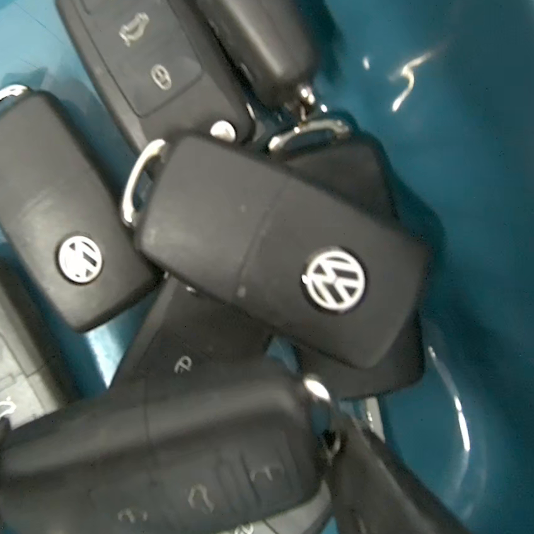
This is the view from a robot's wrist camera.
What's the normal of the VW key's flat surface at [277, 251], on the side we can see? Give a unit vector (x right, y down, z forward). (0.11, 0.13, -0.99)
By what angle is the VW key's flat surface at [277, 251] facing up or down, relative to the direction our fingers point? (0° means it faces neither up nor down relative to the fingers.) 27 degrees up
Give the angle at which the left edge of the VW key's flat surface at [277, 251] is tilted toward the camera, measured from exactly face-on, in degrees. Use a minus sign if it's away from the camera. 8
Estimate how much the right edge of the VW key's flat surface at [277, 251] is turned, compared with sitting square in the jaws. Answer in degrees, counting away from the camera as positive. -7
